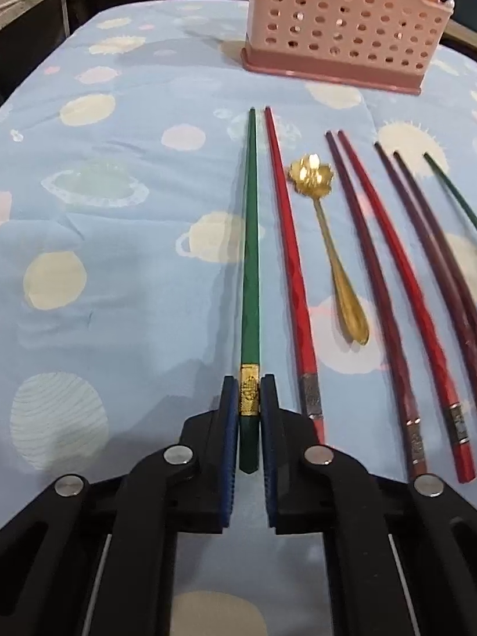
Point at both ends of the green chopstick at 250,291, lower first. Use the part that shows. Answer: 249,473 and 251,108
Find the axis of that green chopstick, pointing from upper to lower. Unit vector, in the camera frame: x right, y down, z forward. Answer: x=-0.02, y=0.83, z=-0.55
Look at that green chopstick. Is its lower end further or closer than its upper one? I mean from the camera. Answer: Closer.
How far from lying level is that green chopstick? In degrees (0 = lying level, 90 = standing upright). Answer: 9 degrees.
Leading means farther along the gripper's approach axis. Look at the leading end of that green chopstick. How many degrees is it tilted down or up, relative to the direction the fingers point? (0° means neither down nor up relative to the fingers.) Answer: Up by 37 degrees.
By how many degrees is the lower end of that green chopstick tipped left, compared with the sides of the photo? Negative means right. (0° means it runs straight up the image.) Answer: 0
